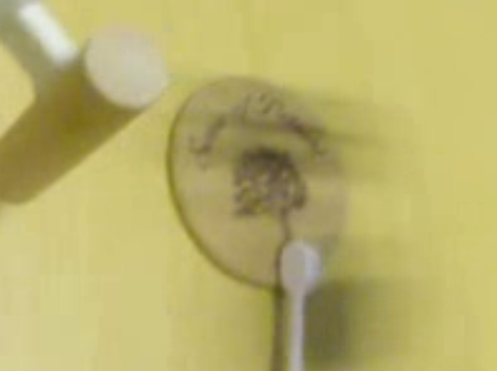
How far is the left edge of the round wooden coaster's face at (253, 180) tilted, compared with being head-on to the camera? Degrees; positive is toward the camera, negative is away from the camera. 41
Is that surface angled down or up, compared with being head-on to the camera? Up
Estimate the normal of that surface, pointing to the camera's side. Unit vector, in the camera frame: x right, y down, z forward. x=0.61, y=-0.36, z=-0.70
